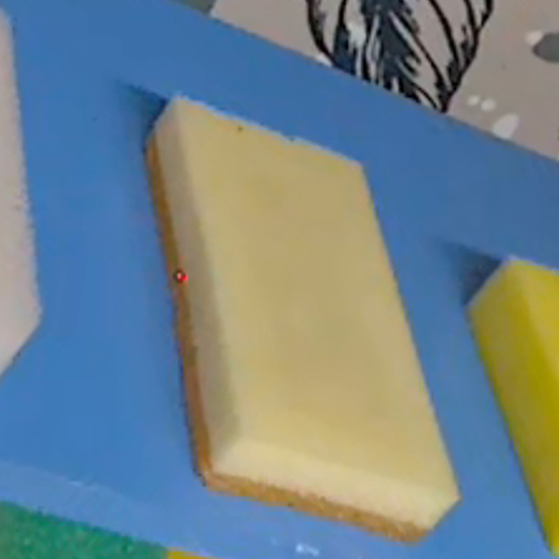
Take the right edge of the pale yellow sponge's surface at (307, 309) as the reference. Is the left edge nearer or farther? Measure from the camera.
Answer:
Nearer
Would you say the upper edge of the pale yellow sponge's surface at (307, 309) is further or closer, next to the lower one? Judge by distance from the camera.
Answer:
Further
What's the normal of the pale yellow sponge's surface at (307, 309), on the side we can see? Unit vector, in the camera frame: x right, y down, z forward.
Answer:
[0.54, -0.61, -0.57]
